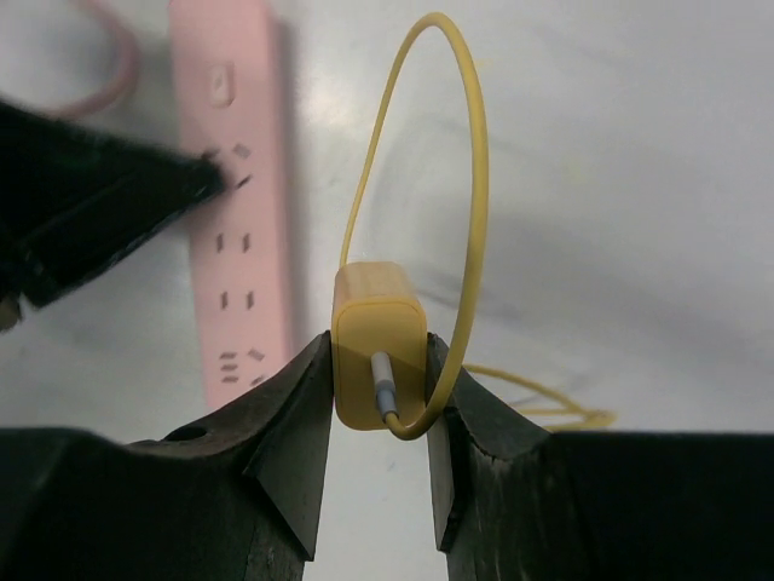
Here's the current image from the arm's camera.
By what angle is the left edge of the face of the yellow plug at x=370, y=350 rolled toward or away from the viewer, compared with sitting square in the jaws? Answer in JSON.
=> {"direction": "toward", "degrees": 3}
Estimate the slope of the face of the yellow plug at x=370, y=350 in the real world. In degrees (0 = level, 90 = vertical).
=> 4 deg
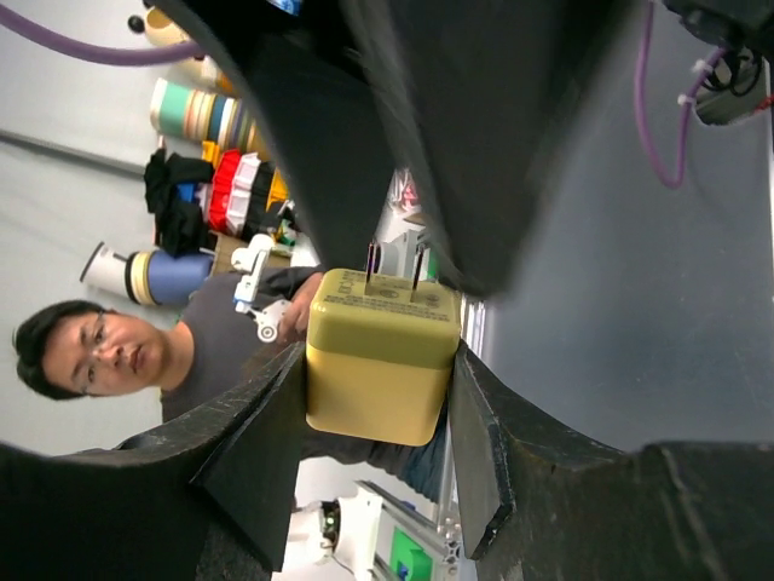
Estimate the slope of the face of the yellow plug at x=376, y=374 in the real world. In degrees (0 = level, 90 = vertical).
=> 75 deg
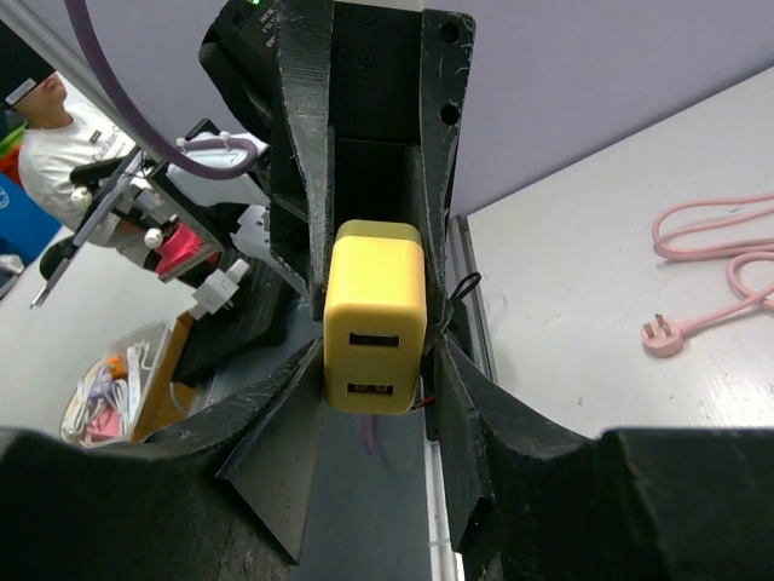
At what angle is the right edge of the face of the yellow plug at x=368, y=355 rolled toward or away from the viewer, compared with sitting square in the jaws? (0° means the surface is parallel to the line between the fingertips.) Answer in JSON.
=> {"direction": "away", "degrees": 1}
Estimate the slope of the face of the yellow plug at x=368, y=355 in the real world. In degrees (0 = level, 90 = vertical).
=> 82 deg
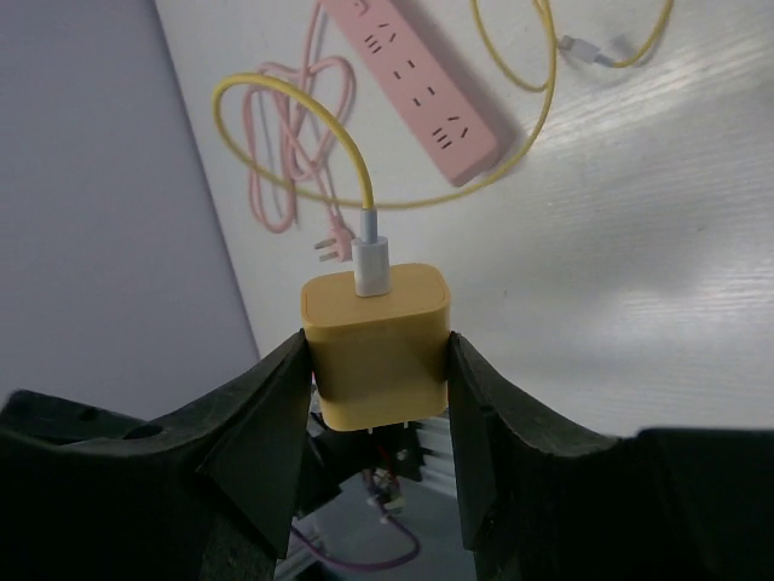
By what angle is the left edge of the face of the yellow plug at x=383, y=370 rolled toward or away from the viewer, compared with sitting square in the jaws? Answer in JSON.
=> {"direction": "toward", "degrees": 8}
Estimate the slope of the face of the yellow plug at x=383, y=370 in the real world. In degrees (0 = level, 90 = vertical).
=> 56 deg
